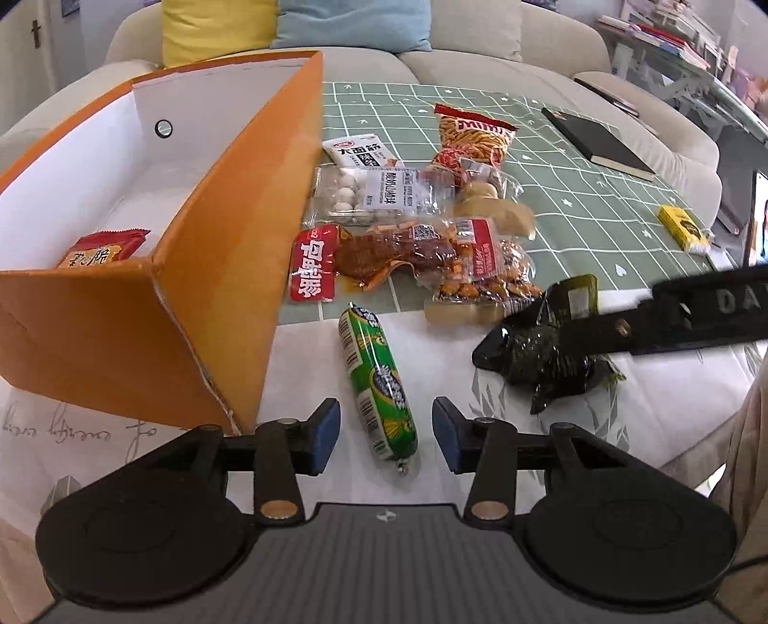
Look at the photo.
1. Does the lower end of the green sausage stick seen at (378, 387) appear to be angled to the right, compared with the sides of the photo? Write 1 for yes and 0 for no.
1
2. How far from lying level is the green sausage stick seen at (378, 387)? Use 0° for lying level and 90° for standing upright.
2 deg
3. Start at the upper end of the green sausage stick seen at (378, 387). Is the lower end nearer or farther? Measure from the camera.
Nearer
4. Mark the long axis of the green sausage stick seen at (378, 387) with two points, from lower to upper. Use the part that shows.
(405, 471) and (351, 303)
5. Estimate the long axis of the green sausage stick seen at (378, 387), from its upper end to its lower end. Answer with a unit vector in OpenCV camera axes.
x=0.29, y=0.78, z=-0.55
